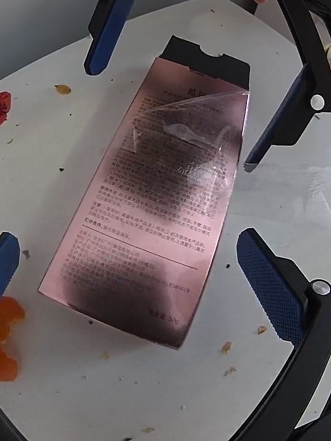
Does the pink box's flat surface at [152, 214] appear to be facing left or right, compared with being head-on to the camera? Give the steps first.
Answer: Normal (right, down, forward): [0.20, -0.24, -0.95]
Result: right
